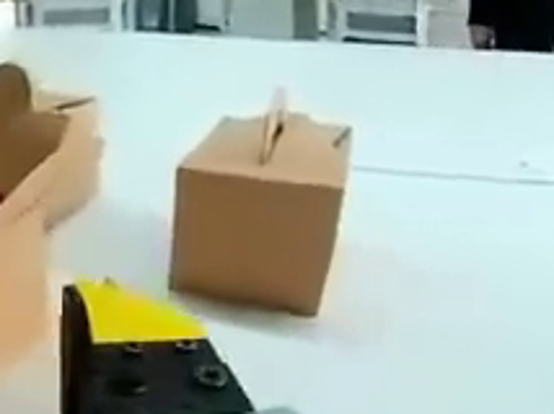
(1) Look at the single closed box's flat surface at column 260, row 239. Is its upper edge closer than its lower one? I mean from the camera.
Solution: Yes.
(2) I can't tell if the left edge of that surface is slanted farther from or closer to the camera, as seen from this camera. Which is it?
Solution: Farther.
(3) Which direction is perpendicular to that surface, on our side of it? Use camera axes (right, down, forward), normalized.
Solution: [-0.18, 0.45, -0.88]
